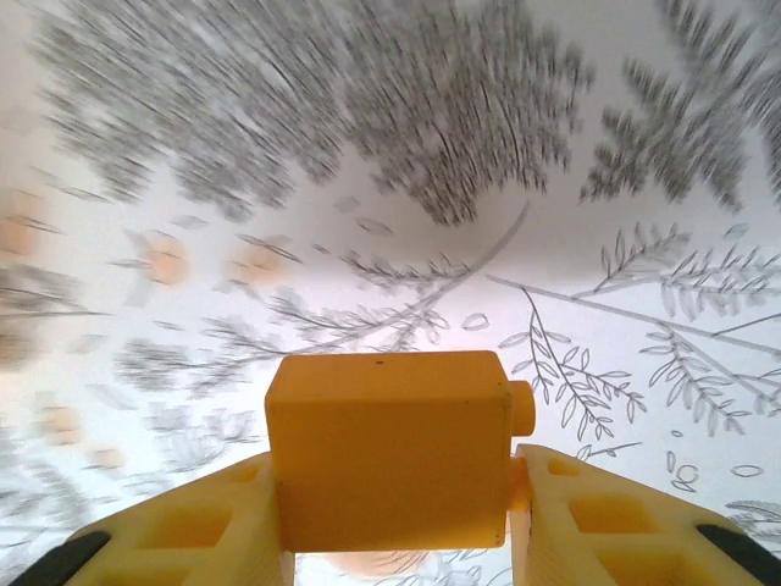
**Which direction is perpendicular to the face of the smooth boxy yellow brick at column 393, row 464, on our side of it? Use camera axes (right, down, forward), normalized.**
(0.01, 0.25, -0.97)

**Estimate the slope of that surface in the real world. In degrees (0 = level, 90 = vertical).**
6°.

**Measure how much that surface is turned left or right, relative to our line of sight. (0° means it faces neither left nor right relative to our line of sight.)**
1° right.

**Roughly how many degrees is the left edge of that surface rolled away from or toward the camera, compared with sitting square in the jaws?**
1° toward the camera.

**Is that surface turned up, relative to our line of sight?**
No.

